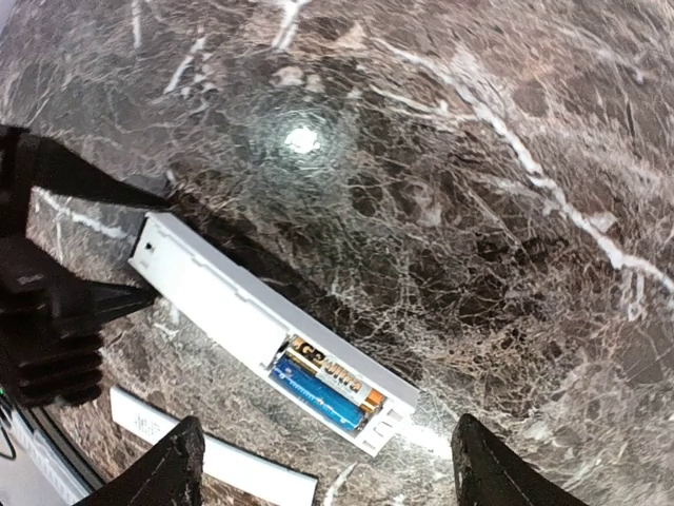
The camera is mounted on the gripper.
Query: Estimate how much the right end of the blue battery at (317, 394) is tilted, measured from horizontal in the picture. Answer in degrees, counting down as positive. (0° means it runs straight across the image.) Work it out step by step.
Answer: Ends: right (360, 423); left (274, 364)
Result: 34
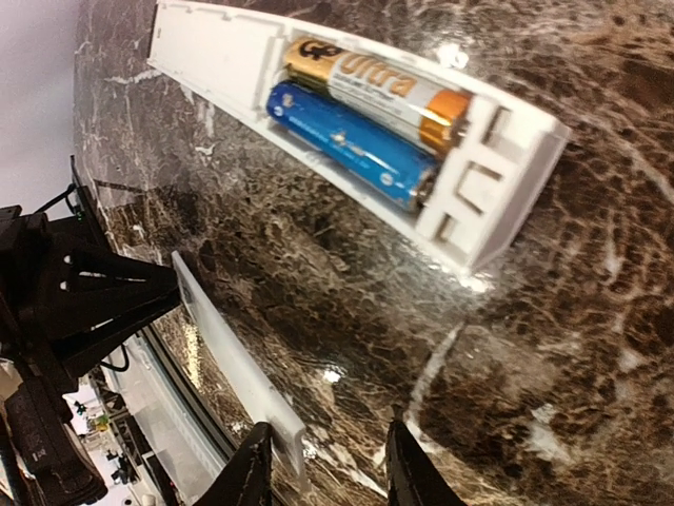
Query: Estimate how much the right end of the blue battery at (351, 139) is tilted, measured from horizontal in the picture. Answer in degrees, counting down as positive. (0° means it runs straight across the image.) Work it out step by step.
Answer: Ends: right (430, 191); left (270, 91)
Result: 32
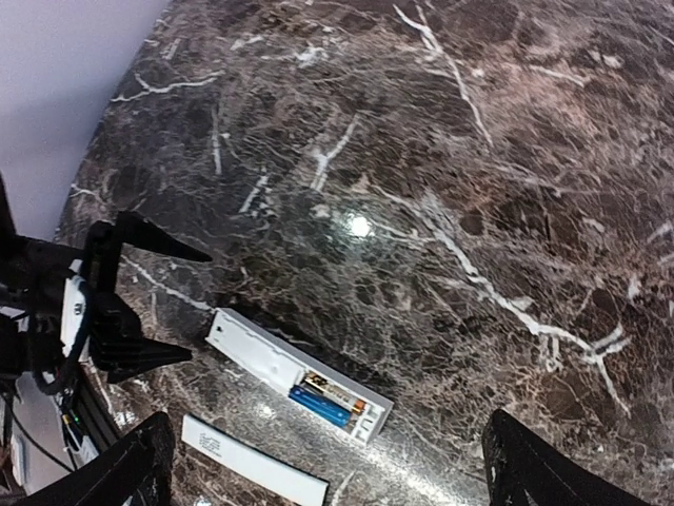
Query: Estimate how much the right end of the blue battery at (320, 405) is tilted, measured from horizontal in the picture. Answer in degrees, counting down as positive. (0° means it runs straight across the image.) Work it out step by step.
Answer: Ends: right (349, 420); left (291, 390)
Result: 28
